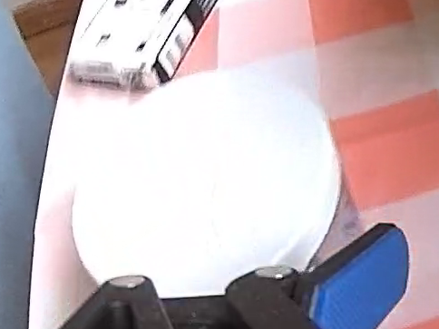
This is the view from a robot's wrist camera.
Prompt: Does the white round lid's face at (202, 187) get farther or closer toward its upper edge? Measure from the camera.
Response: farther

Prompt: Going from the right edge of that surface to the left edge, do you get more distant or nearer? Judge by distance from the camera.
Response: more distant

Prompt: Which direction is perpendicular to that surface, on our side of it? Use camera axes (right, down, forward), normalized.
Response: x=-0.34, y=-0.60, z=-0.72

